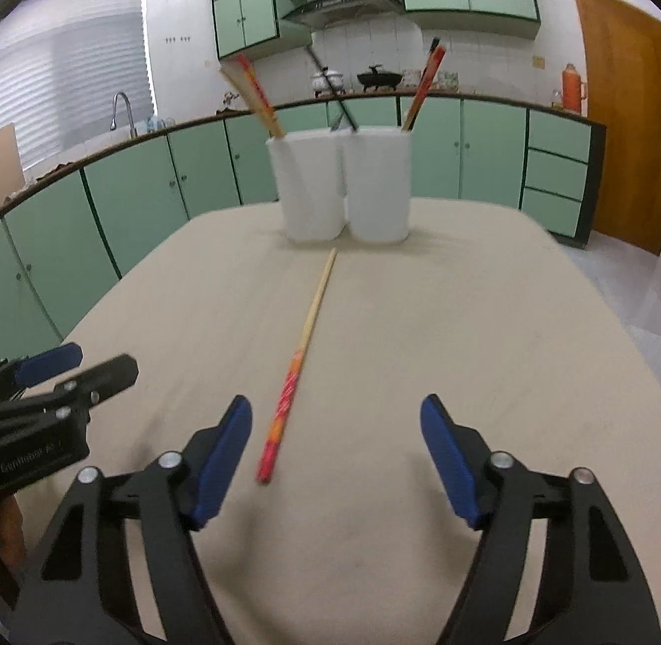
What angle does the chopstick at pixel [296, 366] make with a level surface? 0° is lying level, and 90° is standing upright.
0°.
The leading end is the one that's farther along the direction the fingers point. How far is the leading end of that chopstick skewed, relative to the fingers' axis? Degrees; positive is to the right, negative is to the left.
9
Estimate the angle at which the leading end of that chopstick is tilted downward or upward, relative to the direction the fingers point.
Up by 25°.
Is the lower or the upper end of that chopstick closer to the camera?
Lower.
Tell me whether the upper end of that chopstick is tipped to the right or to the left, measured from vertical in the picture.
Right.
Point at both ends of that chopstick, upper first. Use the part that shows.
[334, 248] and [261, 483]
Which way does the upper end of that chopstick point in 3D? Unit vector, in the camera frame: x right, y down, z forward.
(0.16, -0.63, 0.76)
